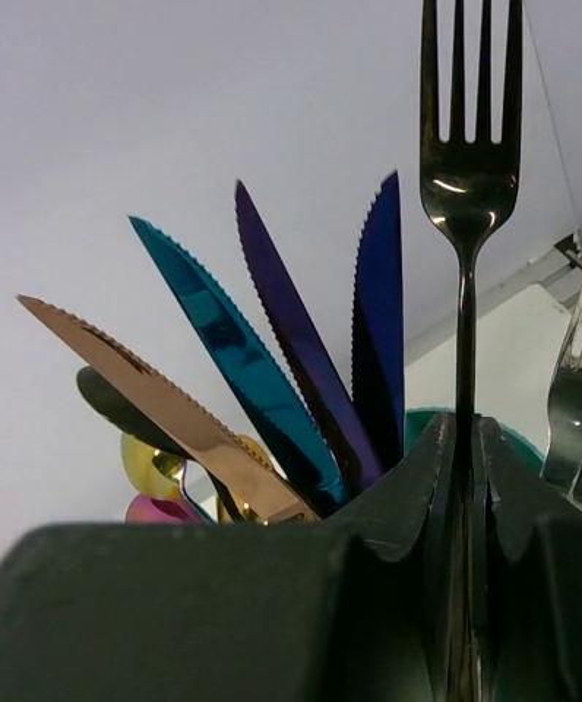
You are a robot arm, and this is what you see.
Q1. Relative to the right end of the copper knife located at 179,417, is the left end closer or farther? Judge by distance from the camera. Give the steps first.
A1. Ends: left 27,288; right 310,528
Axis, right to left (right, down, forward): (-0.67, -0.70, -0.24)
Result: closer

